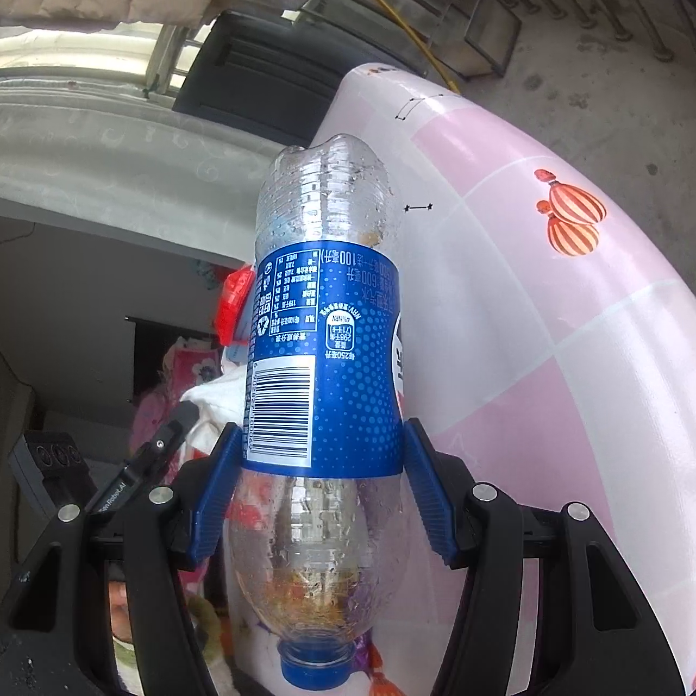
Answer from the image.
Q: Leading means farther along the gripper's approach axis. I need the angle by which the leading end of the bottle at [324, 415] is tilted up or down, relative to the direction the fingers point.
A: 60 degrees up.
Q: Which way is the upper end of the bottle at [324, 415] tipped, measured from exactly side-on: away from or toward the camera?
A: Away.
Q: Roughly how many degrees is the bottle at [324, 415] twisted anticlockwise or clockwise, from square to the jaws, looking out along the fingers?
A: 2 degrees clockwise.
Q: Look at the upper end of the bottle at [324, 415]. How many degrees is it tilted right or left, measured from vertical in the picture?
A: 2 degrees right.
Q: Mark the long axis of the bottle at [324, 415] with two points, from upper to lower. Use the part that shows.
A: [331, 134] and [315, 690]
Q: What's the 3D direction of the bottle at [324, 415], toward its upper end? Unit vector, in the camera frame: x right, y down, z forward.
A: x=0.01, y=-0.96, z=0.27
